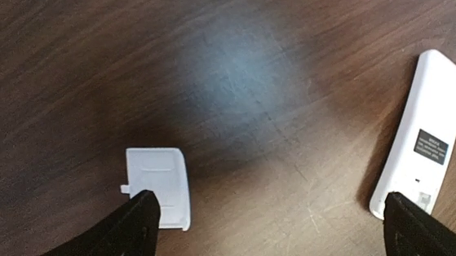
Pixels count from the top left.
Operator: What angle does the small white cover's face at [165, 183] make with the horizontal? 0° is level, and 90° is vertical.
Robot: 5°
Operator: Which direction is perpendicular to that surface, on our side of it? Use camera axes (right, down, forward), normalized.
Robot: (0.01, 0.02, -1.00)
